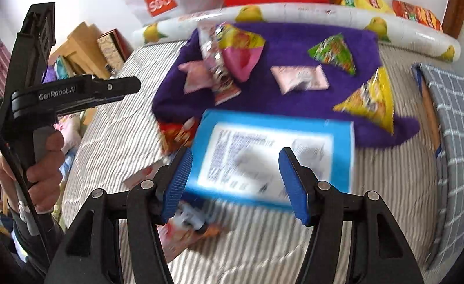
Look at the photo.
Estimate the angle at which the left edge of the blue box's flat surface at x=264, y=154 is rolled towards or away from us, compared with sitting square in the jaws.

14° away

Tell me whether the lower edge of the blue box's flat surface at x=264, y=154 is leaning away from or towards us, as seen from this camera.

Towards

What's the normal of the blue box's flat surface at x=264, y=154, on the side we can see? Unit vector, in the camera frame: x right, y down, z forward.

[-0.25, -0.35, -0.90]

